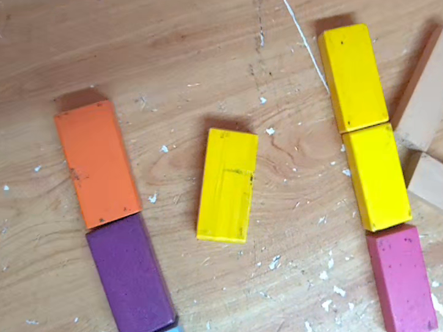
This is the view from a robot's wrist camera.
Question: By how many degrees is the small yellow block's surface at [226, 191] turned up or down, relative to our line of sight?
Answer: 3° down

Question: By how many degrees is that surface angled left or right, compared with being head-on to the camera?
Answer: 4° right

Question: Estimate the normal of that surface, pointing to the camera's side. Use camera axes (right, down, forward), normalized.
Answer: (0.06, 0.00, -1.00)

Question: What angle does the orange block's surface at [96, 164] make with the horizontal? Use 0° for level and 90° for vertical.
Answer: 1°

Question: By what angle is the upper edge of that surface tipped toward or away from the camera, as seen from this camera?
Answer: 1° away

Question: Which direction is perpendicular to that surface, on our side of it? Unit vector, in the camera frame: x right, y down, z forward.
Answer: (0.08, -0.01, -1.00)

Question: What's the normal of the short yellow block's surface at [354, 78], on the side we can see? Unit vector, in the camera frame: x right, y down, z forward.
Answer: (0.03, 0.00, -1.00)

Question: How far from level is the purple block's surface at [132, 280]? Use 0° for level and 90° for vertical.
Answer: 1°

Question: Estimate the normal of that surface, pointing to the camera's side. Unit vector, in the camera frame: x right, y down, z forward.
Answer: (0.07, -0.01, -1.00)

